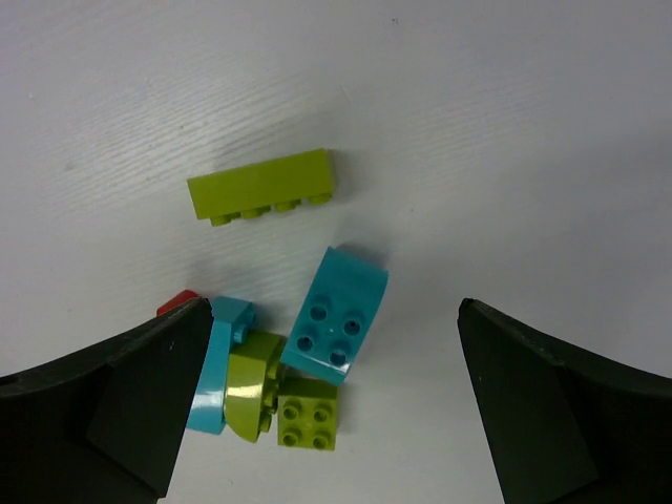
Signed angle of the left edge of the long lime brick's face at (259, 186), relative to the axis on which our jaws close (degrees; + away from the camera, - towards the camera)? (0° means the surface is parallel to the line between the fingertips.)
5
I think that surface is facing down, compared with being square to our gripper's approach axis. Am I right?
no
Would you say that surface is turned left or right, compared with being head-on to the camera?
left
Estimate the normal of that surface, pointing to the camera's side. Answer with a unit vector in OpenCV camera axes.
x=-0.09, y=0.21, z=-0.97
